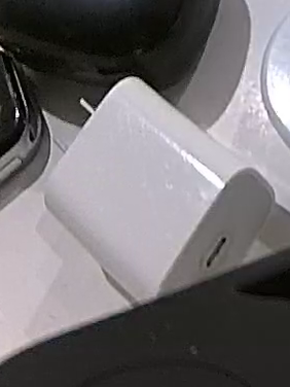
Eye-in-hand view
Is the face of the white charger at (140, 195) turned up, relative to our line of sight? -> Yes
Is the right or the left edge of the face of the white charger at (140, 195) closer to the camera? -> Right
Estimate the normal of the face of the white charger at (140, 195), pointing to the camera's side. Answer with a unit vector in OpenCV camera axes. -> (-0.46, -0.32, -0.83)
